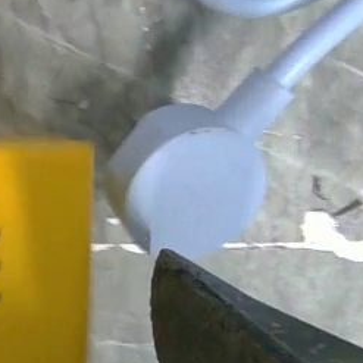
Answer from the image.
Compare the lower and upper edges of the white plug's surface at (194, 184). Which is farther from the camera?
The lower edge
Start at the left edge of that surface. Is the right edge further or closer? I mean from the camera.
Further
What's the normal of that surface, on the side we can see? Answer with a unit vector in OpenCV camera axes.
[0.35, 0.36, -0.87]
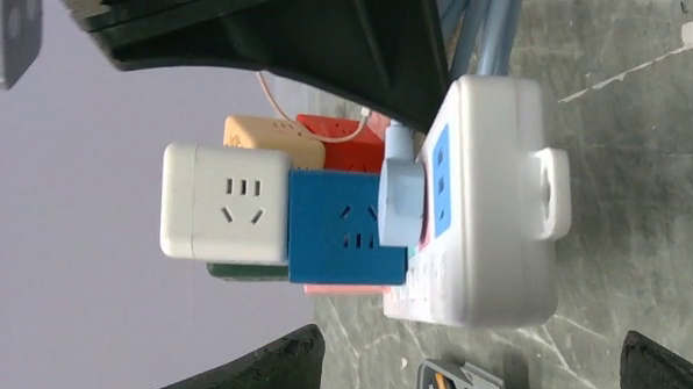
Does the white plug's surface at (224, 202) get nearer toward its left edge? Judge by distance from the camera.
No
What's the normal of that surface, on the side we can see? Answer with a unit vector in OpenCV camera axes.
[-0.12, -0.15, -0.98]
